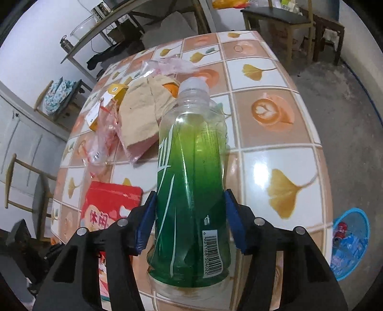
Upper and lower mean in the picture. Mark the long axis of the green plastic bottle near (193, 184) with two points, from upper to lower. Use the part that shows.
(198, 77) and (186, 288)

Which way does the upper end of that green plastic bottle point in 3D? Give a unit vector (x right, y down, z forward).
(0.06, -0.90, 0.43)

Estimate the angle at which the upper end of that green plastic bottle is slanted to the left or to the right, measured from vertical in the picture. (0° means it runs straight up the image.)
Right by 3 degrees

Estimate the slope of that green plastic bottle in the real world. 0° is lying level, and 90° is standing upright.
2 degrees

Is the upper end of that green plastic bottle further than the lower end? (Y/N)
Y

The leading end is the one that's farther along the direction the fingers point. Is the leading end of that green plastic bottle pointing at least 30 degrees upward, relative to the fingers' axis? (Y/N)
Y

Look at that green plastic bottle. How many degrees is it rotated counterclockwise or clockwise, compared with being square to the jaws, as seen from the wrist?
CW by 4 degrees

